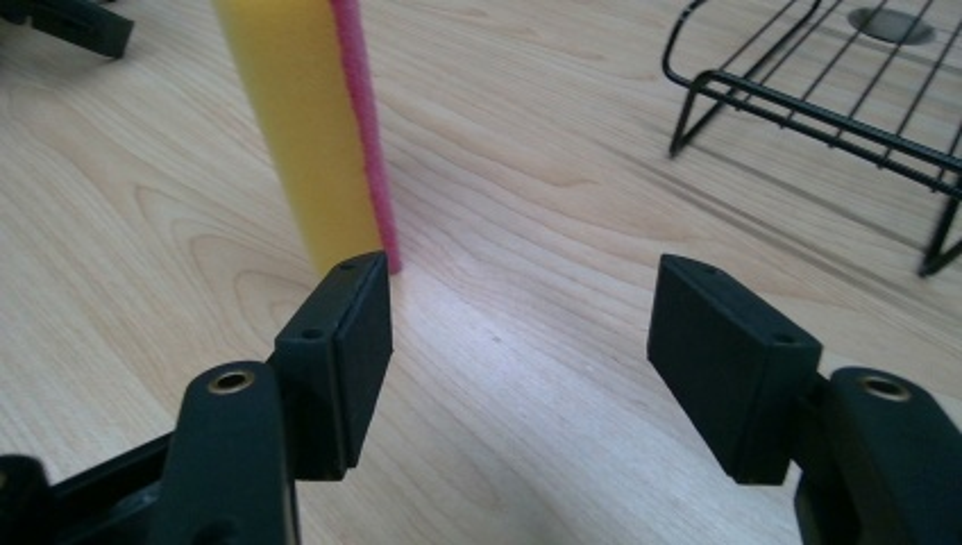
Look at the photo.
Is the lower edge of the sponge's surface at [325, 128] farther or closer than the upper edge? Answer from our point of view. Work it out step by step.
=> Normal (right, down, forward): [0.24, 0.77, -0.60]
Result: farther
